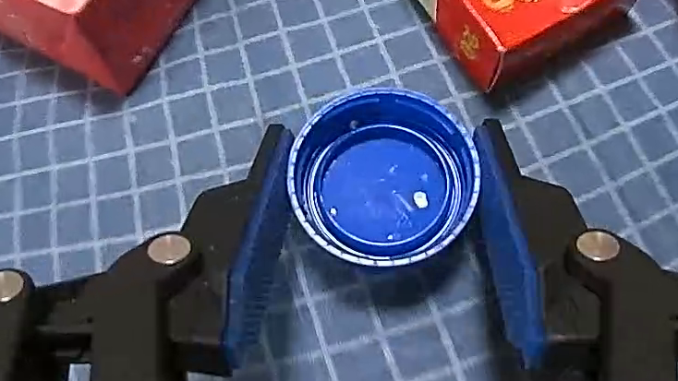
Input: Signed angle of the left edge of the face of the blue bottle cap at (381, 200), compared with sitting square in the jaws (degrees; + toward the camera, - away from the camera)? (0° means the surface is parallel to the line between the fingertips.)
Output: -3
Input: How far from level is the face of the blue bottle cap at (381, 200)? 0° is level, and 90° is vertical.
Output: 2 degrees.
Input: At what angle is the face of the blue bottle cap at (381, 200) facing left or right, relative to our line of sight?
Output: Left by 3 degrees.
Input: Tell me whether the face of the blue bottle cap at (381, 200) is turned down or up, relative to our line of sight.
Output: Up.
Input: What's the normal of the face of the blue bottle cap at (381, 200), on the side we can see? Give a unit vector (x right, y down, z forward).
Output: x=-0.11, y=-0.33, z=-0.94
